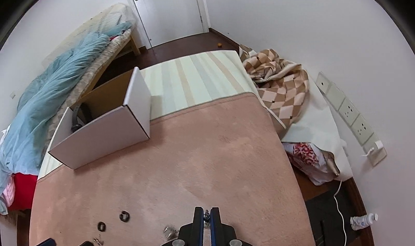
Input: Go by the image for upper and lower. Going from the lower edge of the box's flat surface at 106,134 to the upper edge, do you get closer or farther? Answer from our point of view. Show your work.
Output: Normal (right, down, forward): x=0.22, y=0.69, z=-0.69
Result: closer
